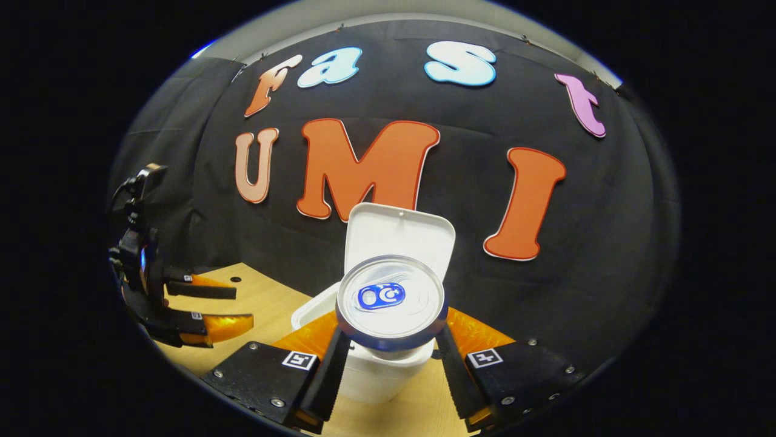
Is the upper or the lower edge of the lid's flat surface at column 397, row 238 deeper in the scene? Lower.
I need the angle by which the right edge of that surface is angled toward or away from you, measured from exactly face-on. Toward by 15°.
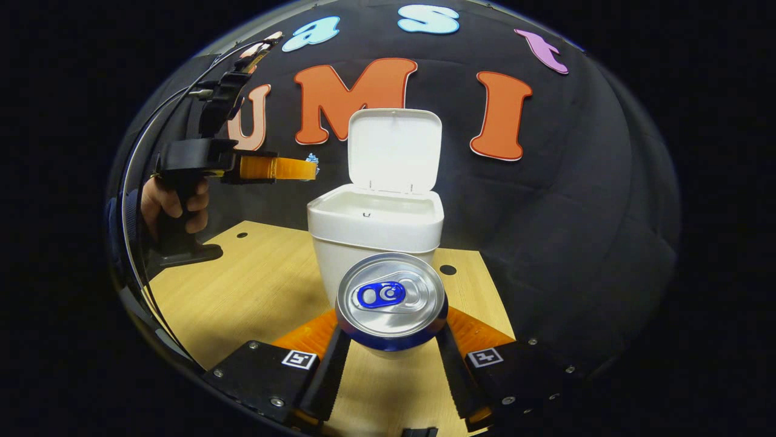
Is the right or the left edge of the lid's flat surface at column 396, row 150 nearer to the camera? Right.
